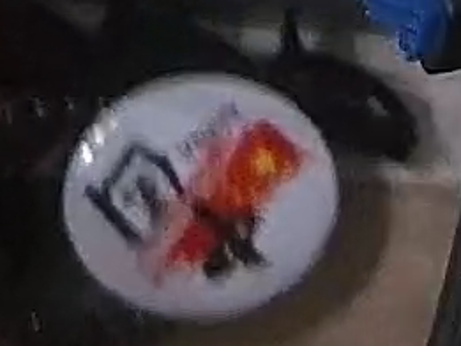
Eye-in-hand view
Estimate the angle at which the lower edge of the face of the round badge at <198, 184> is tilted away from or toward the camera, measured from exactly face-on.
toward the camera by 5 degrees

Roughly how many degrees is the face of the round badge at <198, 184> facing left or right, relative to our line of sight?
left by 4 degrees

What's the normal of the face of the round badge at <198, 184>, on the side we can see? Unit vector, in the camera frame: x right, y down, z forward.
(-0.05, -0.09, -0.99)

